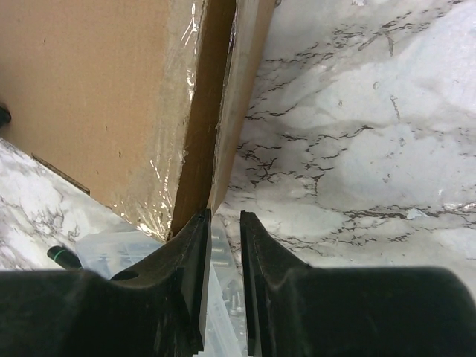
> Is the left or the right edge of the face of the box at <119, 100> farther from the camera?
left
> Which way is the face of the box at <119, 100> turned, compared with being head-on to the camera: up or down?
down
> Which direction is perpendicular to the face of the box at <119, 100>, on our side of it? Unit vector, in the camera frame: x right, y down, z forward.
(-0.49, 0.29, -0.82)
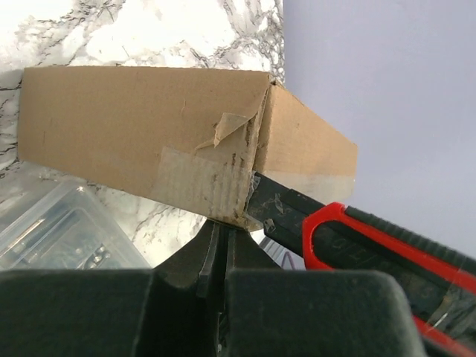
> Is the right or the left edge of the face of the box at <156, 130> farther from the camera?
left
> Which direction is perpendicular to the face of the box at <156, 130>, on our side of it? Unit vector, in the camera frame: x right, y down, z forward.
(-0.47, -0.02, -0.88)
